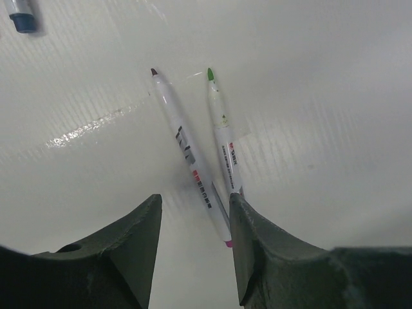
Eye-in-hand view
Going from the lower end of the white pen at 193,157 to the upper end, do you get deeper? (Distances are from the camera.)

No.

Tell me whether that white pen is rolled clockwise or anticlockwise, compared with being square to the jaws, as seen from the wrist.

Anticlockwise.

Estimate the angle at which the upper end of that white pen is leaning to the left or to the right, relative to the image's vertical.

24 deg to the left.

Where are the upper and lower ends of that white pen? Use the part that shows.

153,68 and 232,246

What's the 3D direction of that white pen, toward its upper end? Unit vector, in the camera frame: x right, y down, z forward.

x=-0.38, y=-0.89, z=-0.25

